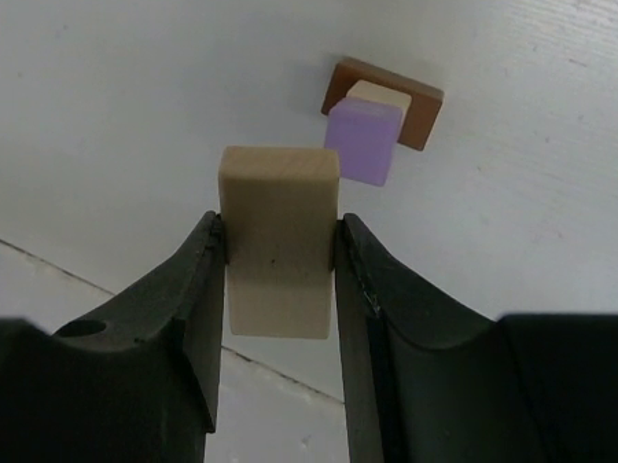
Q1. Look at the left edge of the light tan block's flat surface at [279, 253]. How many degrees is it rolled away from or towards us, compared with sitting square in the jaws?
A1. away from us by 5 degrees

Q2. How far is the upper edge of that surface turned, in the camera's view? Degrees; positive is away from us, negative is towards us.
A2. -38

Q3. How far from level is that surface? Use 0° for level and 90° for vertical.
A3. 15 degrees

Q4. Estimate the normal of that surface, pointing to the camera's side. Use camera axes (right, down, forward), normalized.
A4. (-0.06, 0.58, -0.81)

